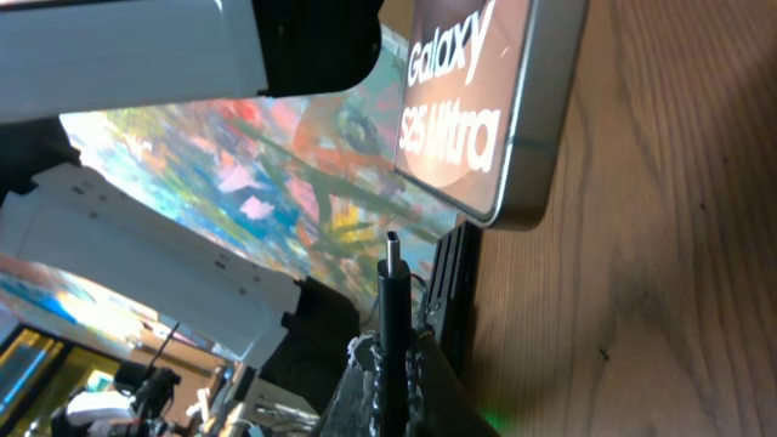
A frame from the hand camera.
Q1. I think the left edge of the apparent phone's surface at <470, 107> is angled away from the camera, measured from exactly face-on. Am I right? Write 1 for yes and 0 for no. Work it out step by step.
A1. Normal (right, down, forward): [-0.97, -0.09, -0.21]
Result: 1

